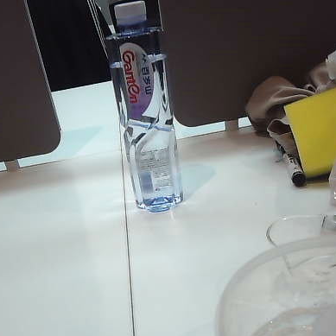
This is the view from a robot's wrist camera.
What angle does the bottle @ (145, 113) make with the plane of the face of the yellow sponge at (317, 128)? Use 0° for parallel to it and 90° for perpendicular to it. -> 45°
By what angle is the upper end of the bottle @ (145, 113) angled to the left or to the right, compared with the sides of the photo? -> left by 8°
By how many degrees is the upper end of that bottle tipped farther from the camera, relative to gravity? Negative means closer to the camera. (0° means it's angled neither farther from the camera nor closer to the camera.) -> -3
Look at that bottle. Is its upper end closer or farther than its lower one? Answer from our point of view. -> closer
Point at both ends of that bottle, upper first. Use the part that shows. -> (129, 2) and (160, 211)
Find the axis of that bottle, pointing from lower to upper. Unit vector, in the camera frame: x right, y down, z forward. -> (-0.12, -0.89, -0.44)
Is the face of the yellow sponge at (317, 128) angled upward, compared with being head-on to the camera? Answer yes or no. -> yes
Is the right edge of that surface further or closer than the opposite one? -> closer
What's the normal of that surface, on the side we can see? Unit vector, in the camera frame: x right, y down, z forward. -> (-0.47, -0.33, -0.81)
